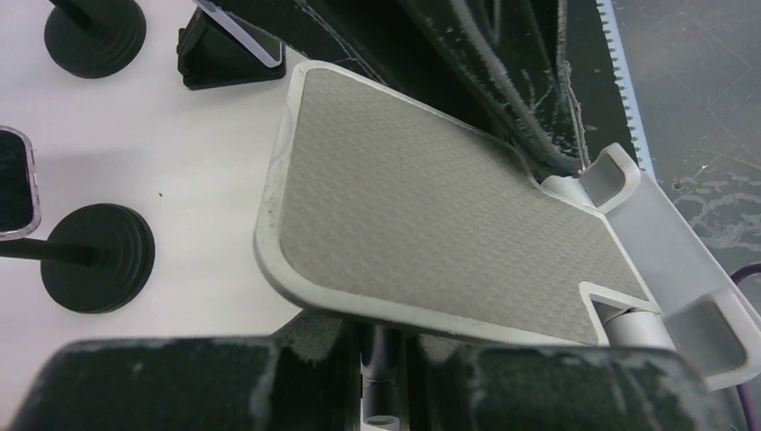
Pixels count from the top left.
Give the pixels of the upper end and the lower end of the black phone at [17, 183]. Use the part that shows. [12, 127] and [22, 239]
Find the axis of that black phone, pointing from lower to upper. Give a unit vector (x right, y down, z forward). [-0.22, -0.96, 0.15]
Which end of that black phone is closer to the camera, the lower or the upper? lower
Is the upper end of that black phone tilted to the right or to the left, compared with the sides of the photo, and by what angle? left by 5°
